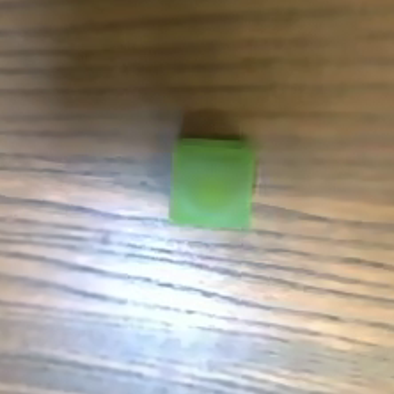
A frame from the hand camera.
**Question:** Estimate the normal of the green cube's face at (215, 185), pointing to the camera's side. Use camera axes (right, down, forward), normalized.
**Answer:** (-0.03, 0.14, -0.99)

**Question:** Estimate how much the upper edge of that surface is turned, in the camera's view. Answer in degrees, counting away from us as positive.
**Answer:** -7

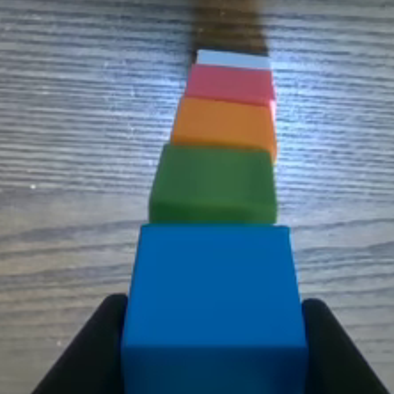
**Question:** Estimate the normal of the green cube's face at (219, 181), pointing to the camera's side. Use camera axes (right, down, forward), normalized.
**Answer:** (0.02, -0.80, -0.60)

